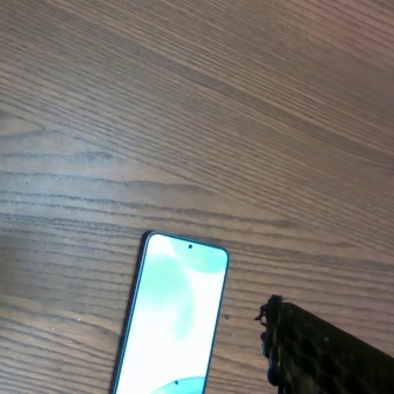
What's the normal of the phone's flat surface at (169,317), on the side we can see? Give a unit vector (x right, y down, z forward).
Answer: [0.51, -0.01, -0.86]
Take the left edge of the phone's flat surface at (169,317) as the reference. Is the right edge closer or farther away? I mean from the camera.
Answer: Farther away
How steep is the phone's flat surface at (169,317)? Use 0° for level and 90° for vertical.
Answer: 3°
